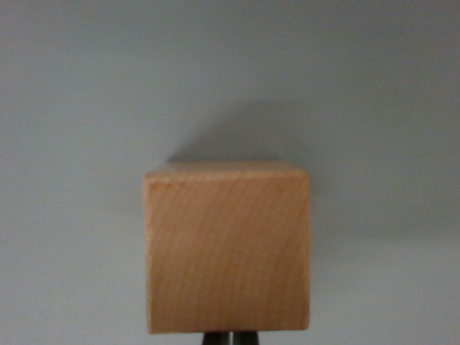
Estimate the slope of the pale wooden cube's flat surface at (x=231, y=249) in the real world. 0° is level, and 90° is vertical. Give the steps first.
Normal (right, down, forward): x=0.01, y=0.12, z=-0.99
Up: x=0.04, y=0.11, z=-0.99
Result: 2°
